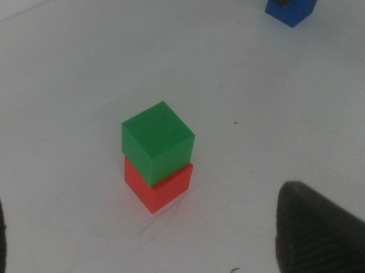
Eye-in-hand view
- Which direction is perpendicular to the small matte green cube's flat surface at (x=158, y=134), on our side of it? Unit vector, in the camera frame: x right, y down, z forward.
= (0.07, -0.53, -0.85)
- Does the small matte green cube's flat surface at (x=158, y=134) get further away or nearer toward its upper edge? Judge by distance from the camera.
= Further away.
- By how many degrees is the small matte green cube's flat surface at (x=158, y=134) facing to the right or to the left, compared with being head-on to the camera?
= Right by 2°.
